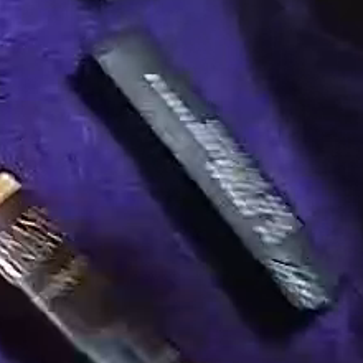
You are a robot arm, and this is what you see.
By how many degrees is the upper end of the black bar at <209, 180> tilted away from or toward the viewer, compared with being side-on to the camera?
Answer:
5 degrees away.
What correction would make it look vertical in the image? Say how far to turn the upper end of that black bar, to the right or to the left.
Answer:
Turn it 37 degrees right.
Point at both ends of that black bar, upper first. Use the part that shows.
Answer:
<103, 42> and <311, 320>
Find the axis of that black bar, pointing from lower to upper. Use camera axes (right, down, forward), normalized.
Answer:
x=-0.60, y=-0.79, z=0.10
